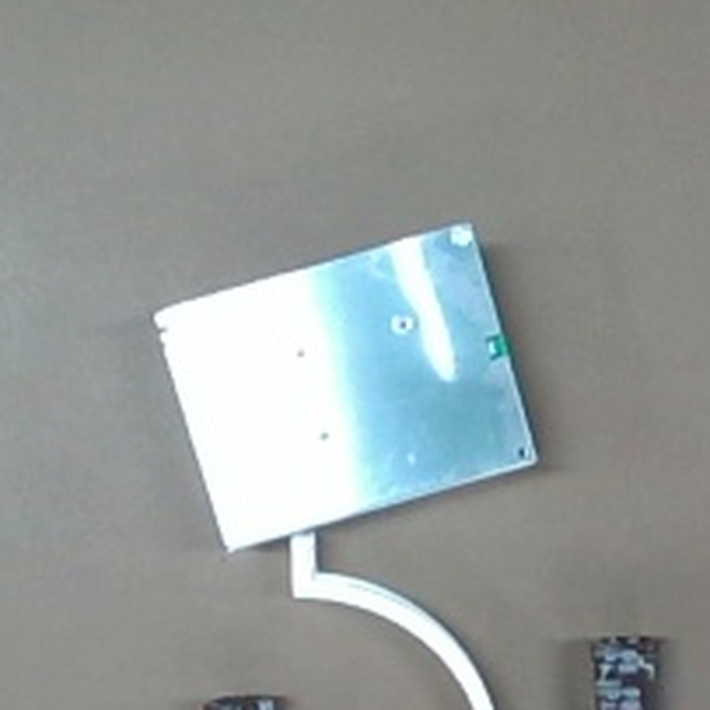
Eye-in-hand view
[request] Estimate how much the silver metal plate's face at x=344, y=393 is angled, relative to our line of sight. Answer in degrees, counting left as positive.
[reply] 3
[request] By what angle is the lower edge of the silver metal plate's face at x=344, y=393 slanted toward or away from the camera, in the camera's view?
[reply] 1° toward
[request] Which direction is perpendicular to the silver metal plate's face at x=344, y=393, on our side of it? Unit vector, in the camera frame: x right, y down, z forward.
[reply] [-0.05, -0.05, -1.00]
